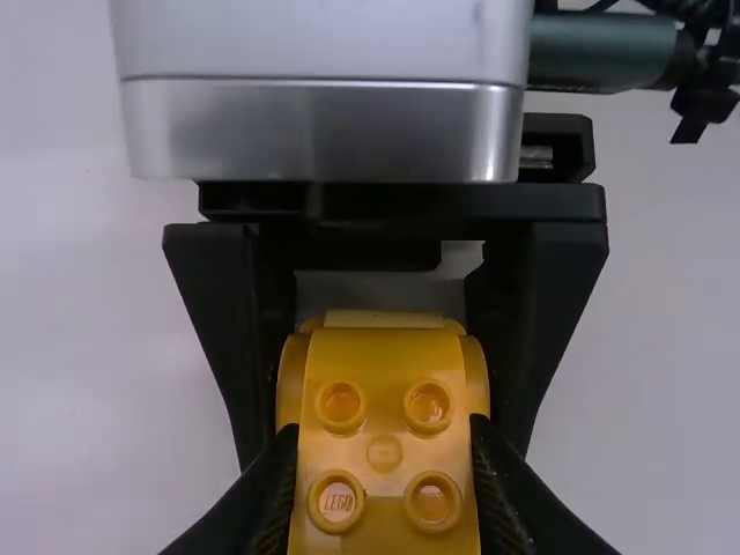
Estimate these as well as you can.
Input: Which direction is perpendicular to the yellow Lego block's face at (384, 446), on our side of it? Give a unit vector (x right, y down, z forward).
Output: x=-0.01, y=-0.50, z=-0.86
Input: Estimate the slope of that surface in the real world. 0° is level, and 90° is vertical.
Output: 2°
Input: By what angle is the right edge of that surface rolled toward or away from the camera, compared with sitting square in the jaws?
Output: away from the camera by 1°
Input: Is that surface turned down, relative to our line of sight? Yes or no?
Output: no
